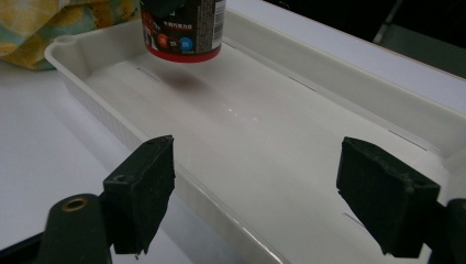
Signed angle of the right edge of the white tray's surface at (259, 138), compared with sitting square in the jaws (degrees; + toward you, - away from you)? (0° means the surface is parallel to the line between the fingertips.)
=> -6
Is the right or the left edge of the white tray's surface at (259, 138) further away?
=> Right.
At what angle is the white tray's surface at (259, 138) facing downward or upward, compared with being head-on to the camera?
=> 42° up.
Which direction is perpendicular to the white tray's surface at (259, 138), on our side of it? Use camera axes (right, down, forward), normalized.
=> x=0.11, y=-0.68, z=-0.72
